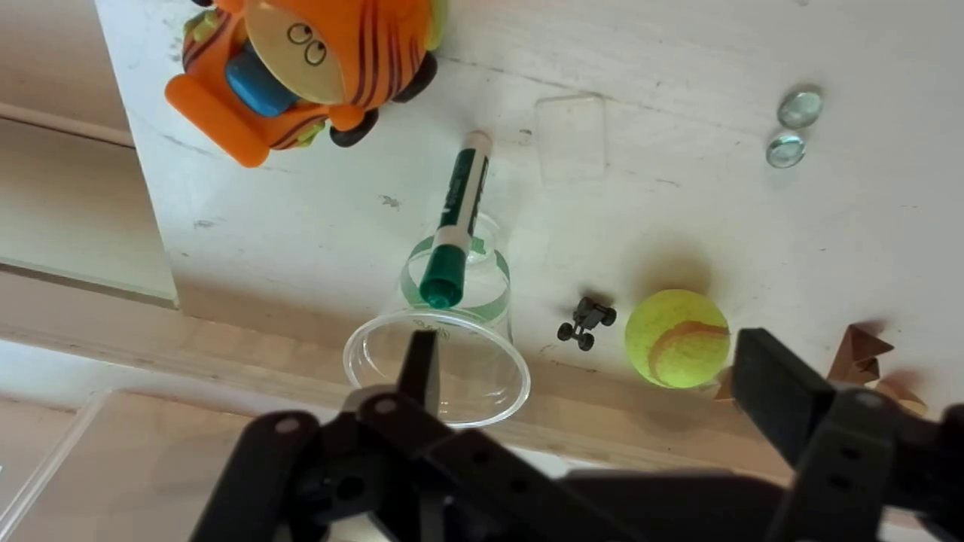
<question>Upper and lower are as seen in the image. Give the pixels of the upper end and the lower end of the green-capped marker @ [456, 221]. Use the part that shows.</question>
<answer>[477, 131] and [436, 308]</answer>
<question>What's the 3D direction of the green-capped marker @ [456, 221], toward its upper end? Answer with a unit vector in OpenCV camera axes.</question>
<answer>(0.12, -0.70, 0.71)</answer>
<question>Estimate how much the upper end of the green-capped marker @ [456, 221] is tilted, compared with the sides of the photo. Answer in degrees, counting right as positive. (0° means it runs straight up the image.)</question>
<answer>13</answer>
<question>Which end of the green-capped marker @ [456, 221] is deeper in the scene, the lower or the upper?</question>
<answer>the upper end</answer>
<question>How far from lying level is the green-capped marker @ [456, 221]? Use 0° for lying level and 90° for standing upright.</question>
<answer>89 degrees</answer>
